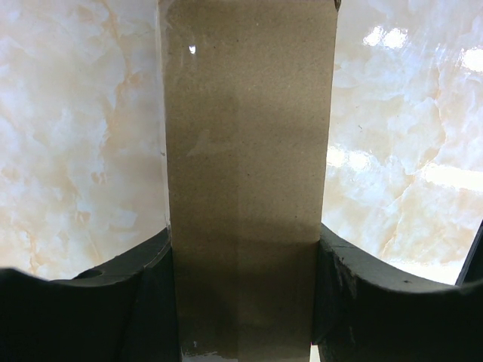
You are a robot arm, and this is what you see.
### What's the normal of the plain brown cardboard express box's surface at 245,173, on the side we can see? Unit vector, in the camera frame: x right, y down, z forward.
x=0.04, y=0.26, z=-0.96

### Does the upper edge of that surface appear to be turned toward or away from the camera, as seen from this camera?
toward

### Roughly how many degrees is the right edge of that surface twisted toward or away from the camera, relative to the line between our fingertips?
4 degrees away

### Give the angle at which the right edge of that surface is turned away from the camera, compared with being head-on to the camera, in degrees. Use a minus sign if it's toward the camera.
3

